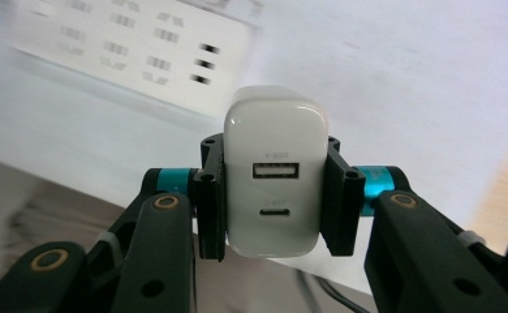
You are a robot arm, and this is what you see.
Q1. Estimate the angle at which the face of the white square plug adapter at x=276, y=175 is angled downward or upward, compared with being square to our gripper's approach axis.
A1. Up by 2 deg.

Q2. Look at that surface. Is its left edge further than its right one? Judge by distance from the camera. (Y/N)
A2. N

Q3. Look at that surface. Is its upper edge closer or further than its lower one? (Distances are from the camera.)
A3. Closer.

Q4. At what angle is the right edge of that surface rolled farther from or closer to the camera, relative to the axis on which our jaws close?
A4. Farther by 2 deg.

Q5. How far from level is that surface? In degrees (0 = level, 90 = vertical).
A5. 7 deg.

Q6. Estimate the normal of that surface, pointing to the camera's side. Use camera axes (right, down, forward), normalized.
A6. x=0.08, y=0.27, z=-0.96

